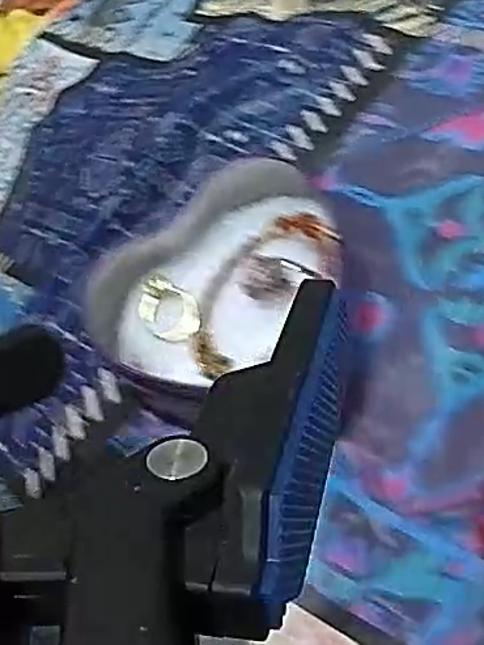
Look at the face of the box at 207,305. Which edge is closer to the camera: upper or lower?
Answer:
Lower.
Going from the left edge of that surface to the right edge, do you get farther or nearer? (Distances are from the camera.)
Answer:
Nearer.
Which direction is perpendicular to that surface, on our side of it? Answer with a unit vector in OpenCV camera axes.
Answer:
(-0.39, -0.45, -0.81)
